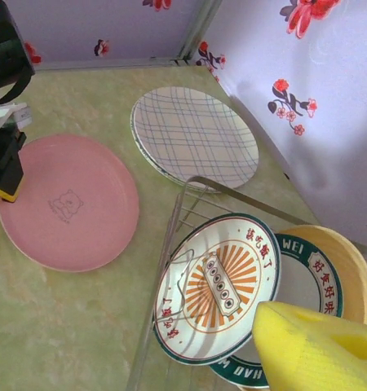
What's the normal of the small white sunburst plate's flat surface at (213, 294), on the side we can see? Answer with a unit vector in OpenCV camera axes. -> x=-0.70, y=-0.55, z=-0.45
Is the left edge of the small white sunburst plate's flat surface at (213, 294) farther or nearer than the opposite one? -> Farther
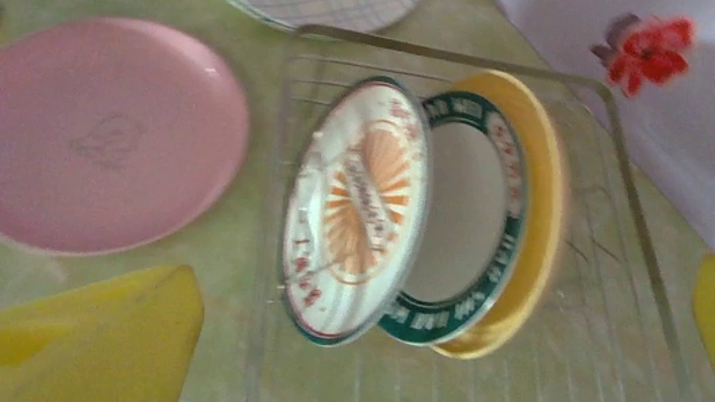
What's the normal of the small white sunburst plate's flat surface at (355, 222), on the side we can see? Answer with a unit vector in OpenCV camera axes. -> x=-0.82, y=-0.22, z=-0.52
